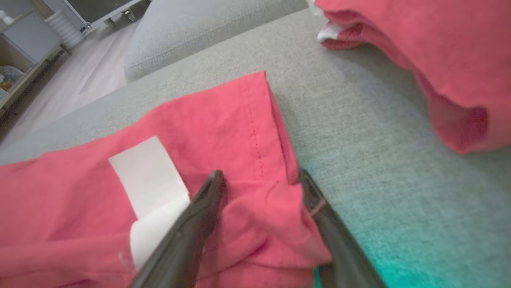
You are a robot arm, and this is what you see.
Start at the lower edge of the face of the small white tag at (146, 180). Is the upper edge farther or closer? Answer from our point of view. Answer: Farther.
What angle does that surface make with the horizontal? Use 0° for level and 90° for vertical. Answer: 26 degrees.
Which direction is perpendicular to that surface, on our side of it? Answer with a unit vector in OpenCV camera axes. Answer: (0.07, -0.37, -0.93)
